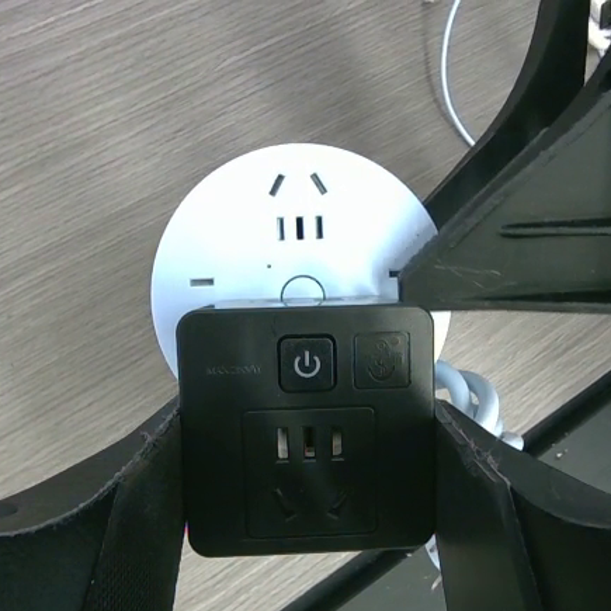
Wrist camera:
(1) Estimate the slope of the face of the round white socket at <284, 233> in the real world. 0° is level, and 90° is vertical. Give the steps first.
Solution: Normal (right, down, forward): [0.02, 0.04, -1.00]
Up: [0.27, -0.03, -0.96]
Result: 15°.
